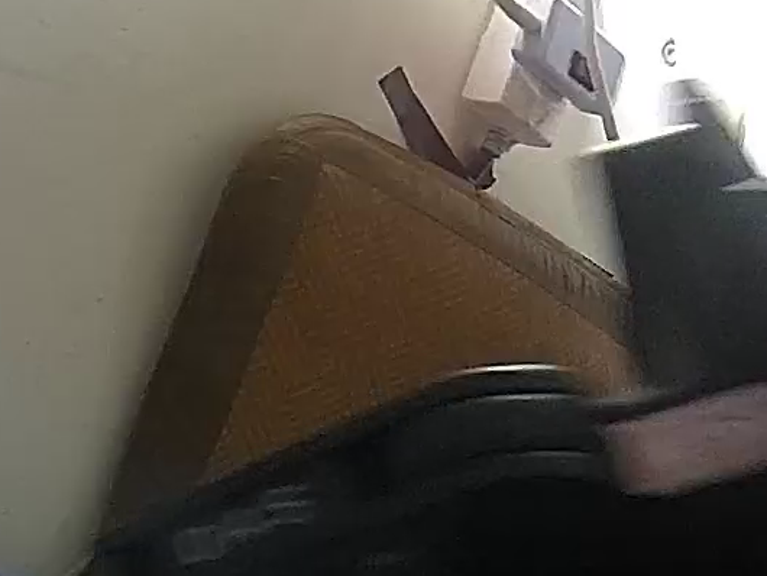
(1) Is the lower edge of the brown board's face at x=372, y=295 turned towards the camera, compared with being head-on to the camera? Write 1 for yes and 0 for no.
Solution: 0
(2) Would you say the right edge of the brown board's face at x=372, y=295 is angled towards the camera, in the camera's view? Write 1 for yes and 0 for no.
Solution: 0
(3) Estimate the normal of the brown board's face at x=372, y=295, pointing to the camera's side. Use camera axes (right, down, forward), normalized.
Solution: [0.66, 0.19, -0.73]
